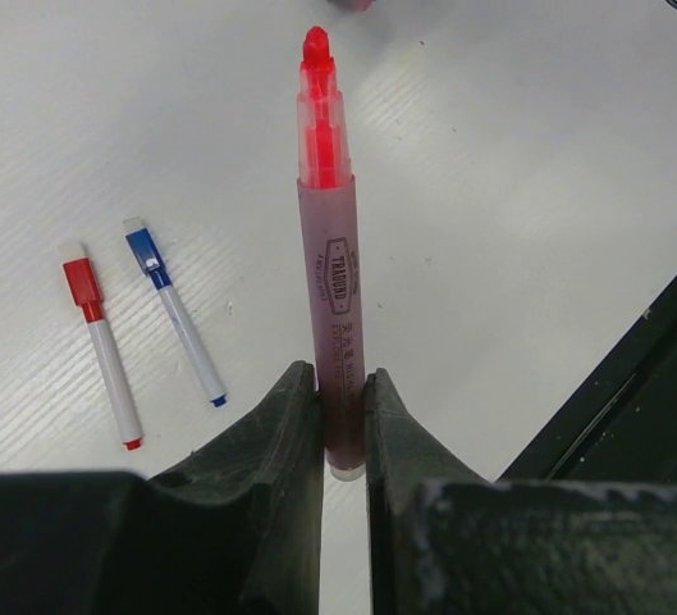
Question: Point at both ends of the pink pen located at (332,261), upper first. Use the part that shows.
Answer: (313,27) and (349,480)

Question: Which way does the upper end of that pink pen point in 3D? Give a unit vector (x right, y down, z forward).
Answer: [-0.07, -0.87, -0.49]

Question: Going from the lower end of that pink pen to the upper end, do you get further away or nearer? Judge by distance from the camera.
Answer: Nearer.

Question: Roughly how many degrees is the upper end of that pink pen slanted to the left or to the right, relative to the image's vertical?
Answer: To the left by 5 deg.

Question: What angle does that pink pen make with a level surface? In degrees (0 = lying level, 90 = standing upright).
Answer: 32 deg.

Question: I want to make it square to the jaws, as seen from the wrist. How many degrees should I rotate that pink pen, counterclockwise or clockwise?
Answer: Turn it clockwise by 3 deg.

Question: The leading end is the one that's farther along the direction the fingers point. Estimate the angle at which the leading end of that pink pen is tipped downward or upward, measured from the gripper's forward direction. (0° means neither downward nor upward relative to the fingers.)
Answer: Upward by 69 deg.

